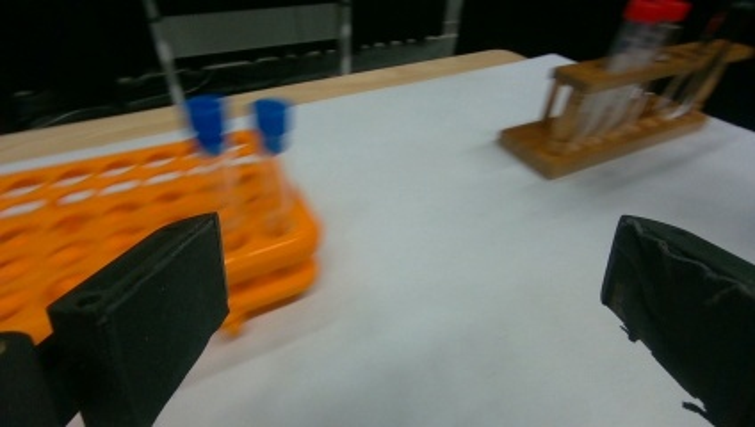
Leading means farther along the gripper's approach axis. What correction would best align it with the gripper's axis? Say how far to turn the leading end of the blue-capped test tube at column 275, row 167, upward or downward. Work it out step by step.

Ends: lower column 281, row 233; upper column 269, row 98
Axis, upper to lower (right, down, forward): [-0.11, 0.71, 0.69]
Fingers: [0.00, -0.30, 0.95]
Result: turn it 63° up

